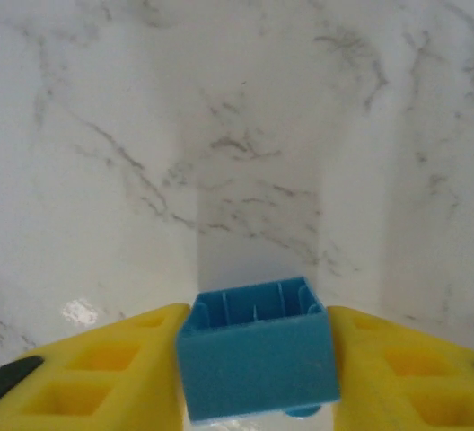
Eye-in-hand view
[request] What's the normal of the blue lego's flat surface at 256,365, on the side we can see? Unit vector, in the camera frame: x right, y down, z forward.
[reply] x=-0.03, y=-0.04, z=-1.00
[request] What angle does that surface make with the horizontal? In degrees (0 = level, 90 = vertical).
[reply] 6 degrees.
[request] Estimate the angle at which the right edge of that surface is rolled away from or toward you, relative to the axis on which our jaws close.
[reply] 2 degrees away.
